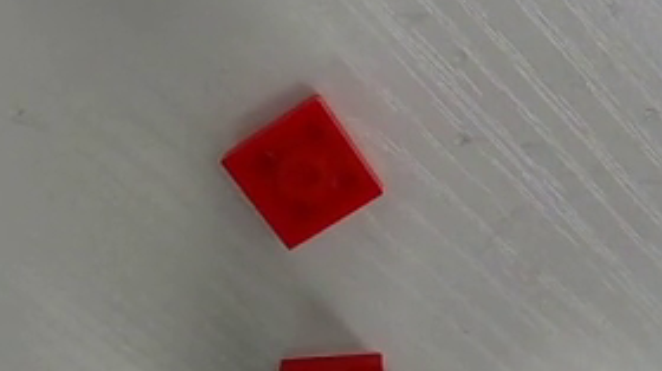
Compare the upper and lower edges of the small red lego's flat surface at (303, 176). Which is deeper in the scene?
the lower edge

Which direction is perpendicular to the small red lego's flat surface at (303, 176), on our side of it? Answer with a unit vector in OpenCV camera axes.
x=-0.02, y=0.29, z=-0.96

